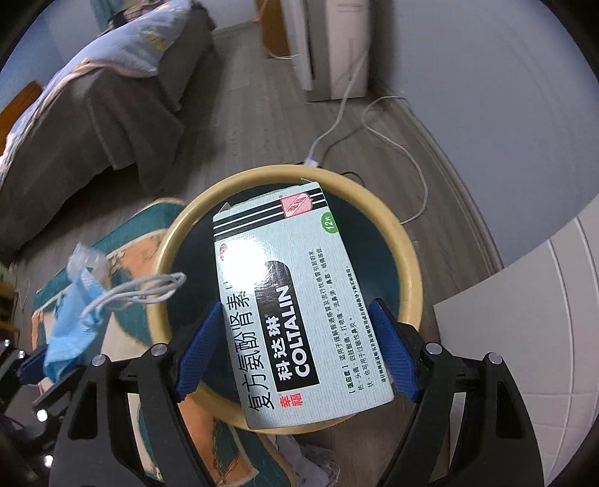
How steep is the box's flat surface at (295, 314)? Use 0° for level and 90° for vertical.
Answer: 3°
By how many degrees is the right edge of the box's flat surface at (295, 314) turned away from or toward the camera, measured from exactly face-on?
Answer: 9° toward
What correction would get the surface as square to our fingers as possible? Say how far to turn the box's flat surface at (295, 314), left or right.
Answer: Turn it 12° right
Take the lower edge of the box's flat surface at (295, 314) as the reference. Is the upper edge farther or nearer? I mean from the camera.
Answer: Farther
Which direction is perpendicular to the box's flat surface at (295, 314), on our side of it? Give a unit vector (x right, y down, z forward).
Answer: x=-0.14, y=-0.45, z=-0.88
